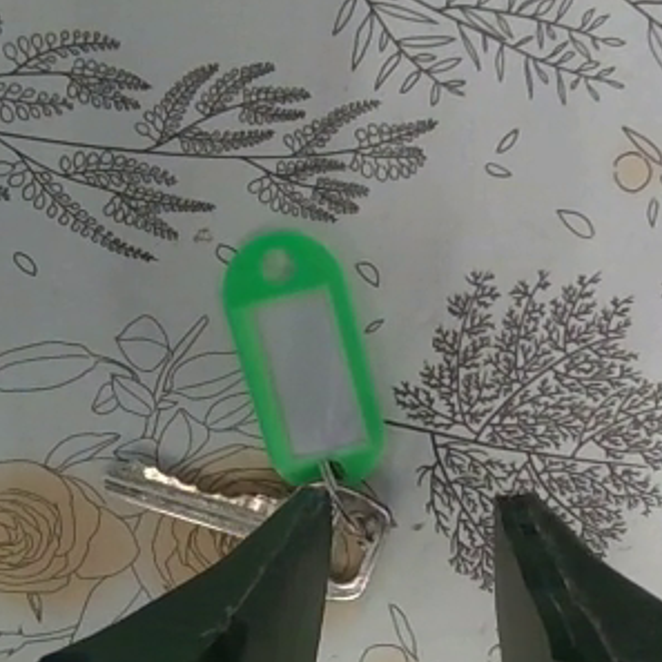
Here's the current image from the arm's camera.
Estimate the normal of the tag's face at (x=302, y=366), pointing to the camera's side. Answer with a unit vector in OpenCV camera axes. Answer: (0.04, 0.13, -0.99)
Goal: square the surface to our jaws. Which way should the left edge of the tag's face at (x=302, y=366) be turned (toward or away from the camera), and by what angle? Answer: turn it 8 degrees away from the camera
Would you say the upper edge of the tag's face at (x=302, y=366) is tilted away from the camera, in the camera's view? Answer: no
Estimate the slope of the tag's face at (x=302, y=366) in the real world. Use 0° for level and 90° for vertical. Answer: 1 degree
